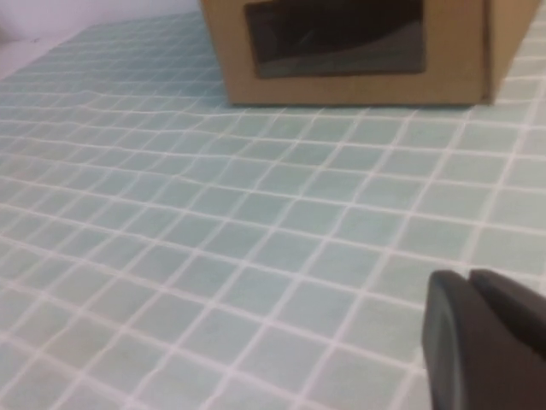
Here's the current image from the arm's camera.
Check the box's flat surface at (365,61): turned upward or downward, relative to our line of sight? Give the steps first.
Normal (right, down, forward): [-0.52, 0.60, -0.61]
Result: down

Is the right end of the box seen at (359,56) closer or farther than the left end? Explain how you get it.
Ends: right (532,57); left (203,54)
Axis, left to right (right, down, forward): [0.83, 0.17, -0.53]
Result: closer

